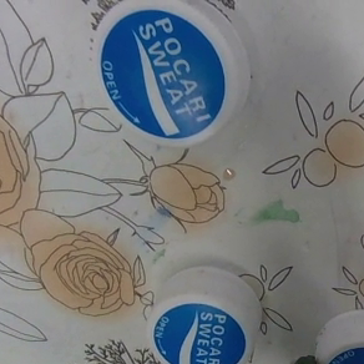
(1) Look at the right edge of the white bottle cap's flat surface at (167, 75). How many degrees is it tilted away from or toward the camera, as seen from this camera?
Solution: 15 degrees toward the camera
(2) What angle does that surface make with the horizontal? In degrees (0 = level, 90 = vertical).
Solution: 1 degree
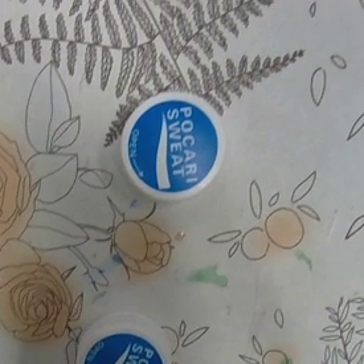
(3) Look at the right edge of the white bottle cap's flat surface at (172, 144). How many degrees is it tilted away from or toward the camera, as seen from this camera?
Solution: 3 degrees away from the camera
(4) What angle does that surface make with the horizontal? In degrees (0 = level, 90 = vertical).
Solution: 0 degrees
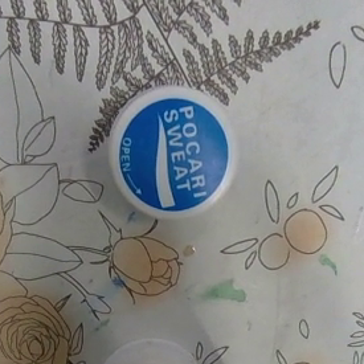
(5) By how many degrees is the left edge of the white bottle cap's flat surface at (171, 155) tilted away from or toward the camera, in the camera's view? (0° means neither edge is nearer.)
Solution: 5 degrees toward the camera
